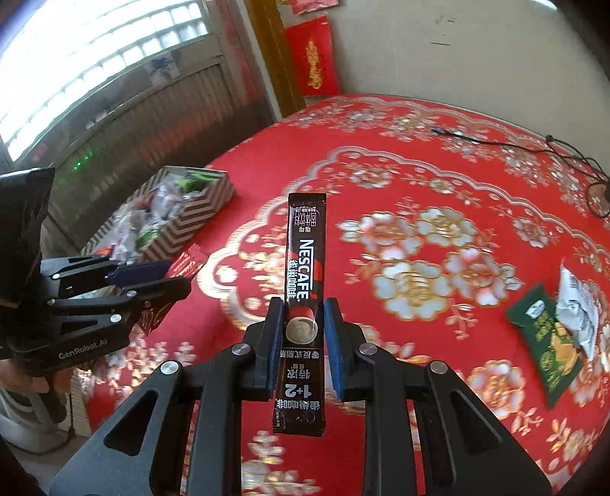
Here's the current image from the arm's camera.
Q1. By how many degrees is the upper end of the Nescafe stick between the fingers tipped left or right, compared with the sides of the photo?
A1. right by 2°

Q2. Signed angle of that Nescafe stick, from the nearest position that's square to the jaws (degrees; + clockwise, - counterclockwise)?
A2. 3

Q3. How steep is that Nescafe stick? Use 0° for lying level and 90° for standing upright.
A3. 10°

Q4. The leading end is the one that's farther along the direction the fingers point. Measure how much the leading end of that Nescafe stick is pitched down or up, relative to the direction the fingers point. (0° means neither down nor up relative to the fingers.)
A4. up by 46°

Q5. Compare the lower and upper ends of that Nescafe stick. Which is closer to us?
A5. the lower end

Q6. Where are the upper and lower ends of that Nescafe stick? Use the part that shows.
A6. x=308, y=192 and x=298, y=436

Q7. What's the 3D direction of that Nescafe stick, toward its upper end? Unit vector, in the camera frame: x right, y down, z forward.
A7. [0.04, -0.86, 0.50]

